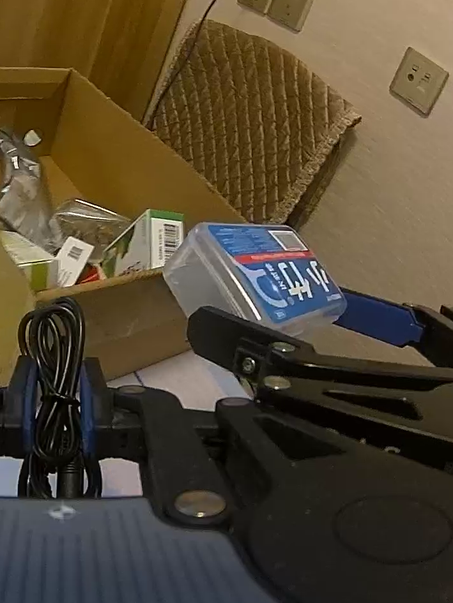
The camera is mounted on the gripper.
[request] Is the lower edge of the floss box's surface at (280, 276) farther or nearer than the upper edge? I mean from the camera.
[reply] Nearer
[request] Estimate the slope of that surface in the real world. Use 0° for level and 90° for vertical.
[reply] 11°
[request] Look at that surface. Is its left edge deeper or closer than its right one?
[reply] Closer
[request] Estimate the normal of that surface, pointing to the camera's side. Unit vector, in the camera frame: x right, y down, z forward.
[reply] [0.62, -0.58, -0.53]
